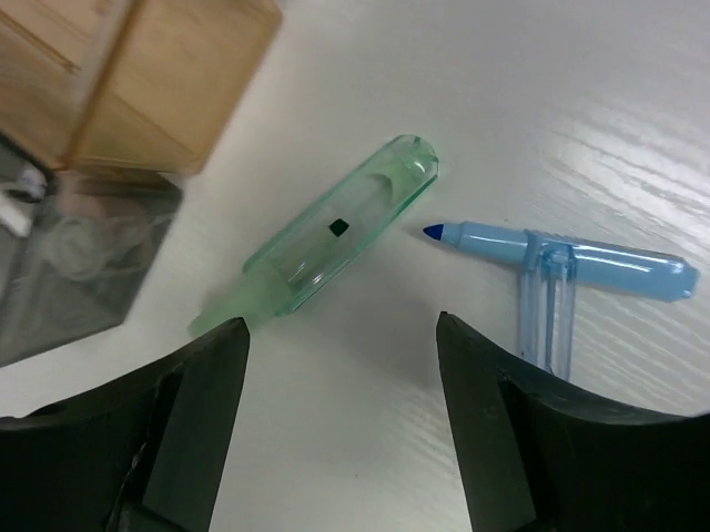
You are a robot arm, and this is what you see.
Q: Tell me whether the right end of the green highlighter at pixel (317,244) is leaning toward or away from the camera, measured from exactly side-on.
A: Toward the camera.
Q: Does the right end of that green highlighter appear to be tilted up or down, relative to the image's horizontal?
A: Up.
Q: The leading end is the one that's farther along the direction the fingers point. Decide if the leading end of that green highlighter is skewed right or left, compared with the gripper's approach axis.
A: Right.
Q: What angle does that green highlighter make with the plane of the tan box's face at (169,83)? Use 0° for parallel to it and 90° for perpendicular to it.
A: 17°.
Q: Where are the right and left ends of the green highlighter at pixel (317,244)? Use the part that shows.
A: (433,148) and (199,342)
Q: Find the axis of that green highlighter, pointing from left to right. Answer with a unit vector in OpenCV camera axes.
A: (0.76, -0.61, -0.22)
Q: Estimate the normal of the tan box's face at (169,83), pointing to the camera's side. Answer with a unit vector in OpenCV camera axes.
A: (0.81, 0.58, -0.12)
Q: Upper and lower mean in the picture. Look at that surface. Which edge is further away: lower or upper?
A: The lower edge.
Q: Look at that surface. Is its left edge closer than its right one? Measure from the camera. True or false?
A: True.
